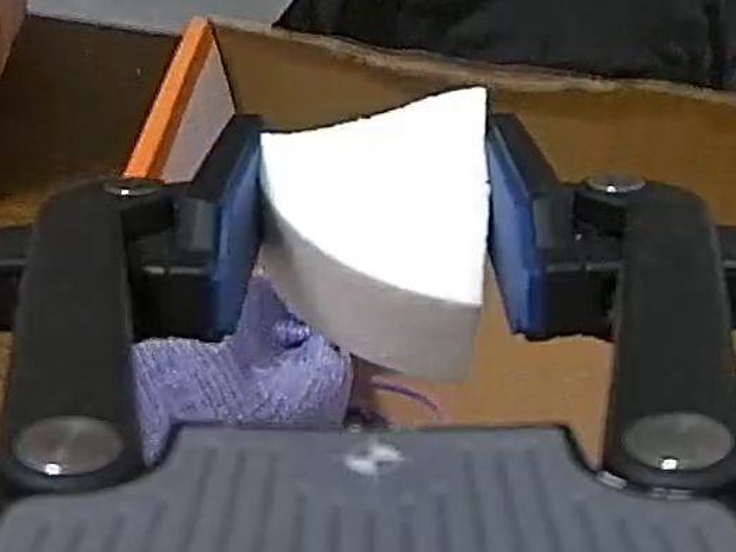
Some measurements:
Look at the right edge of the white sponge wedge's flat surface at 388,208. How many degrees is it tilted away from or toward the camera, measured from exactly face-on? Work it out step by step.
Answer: Normal (right, down, forward): x=-0.01, y=-0.52, z=-0.85
Result: 0°
